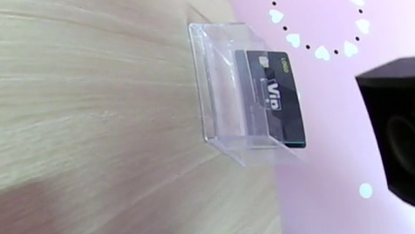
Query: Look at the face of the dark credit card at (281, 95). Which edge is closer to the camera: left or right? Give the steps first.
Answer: Normal (right, down, forward): (0.35, -0.33, -0.87)
Result: left
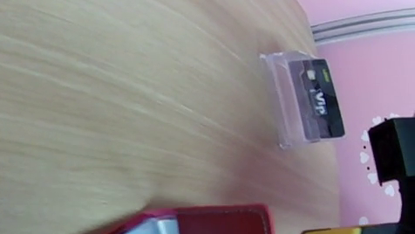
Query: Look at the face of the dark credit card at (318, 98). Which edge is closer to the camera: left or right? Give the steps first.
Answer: Normal (right, down, forward): (0.20, -0.15, -0.97)
Result: left
